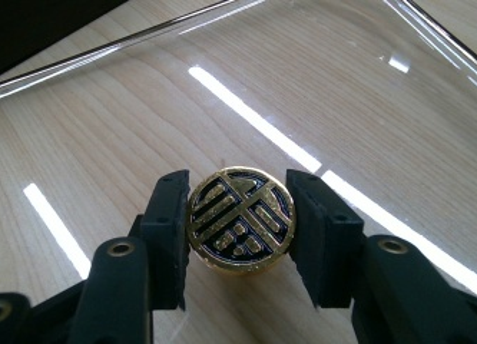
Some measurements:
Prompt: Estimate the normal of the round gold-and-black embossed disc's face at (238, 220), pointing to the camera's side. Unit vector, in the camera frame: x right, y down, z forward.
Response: [-0.01, -0.42, -0.91]

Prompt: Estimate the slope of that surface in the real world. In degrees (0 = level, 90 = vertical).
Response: 2 deg

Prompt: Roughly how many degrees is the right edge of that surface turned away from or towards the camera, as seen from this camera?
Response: towards the camera by 1 deg

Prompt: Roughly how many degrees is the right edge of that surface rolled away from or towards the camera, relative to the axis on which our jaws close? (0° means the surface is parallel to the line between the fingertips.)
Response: towards the camera by 6 deg

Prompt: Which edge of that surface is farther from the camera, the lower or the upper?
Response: the upper edge

